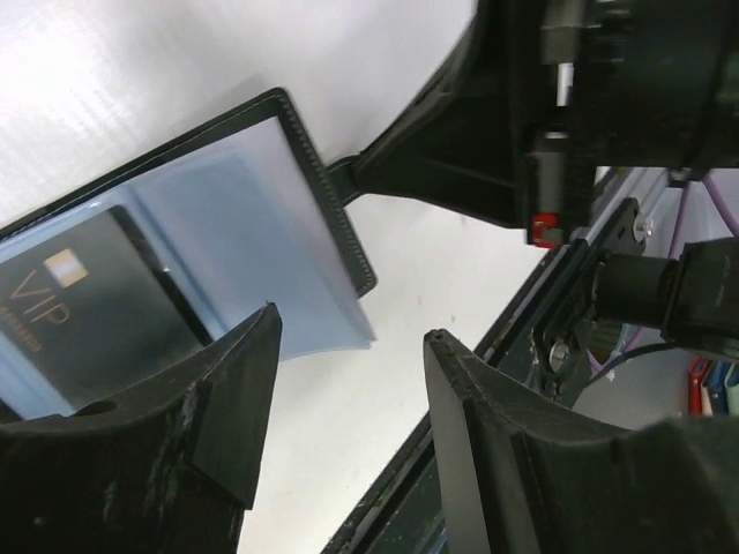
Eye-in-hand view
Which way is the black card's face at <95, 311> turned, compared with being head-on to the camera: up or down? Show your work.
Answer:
Normal (right, down, forward): [0.64, 0.12, -0.76]
Result: down
